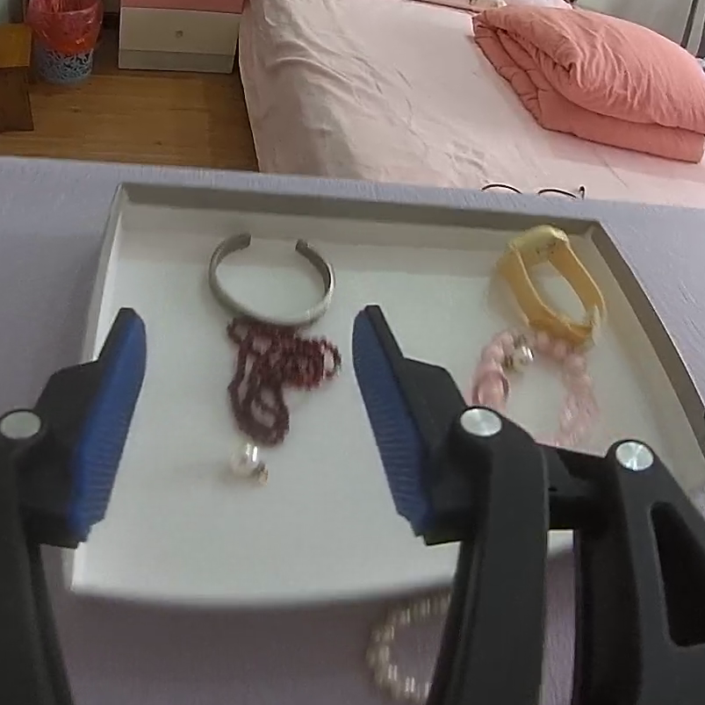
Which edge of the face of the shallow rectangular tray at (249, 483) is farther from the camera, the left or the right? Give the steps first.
Normal (right, down, forward): [0.29, -0.54, -0.79]
Result: the right edge
